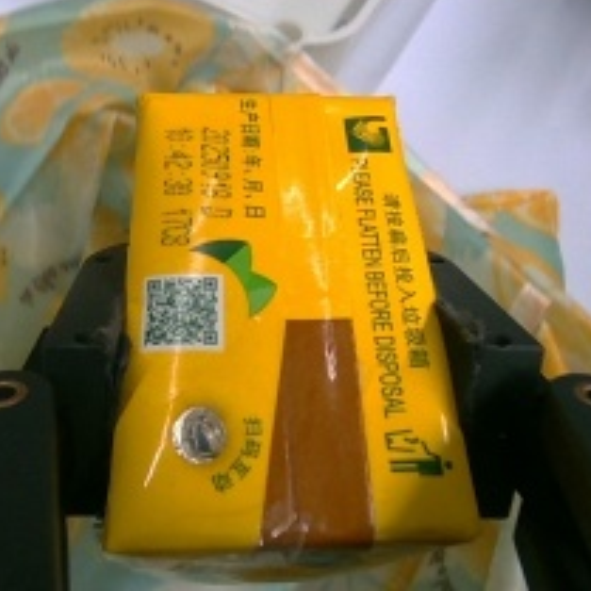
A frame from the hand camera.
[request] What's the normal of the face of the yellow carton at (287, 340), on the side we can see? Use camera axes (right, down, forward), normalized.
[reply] [0.16, -0.46, -0.87]
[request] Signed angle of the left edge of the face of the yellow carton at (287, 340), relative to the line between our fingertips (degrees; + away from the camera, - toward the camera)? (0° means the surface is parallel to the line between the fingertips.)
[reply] -2
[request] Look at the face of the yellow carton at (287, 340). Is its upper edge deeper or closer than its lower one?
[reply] deeper
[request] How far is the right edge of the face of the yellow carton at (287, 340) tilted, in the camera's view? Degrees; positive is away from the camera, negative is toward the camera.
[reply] 9
